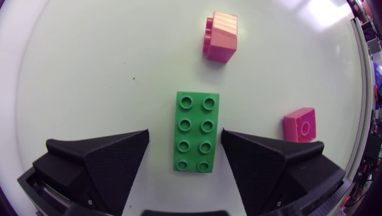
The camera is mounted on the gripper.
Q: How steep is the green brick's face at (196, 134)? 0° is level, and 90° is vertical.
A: 1°
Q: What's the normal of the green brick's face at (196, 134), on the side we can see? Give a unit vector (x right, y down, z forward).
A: (-0.03, 0.02, -1.00)
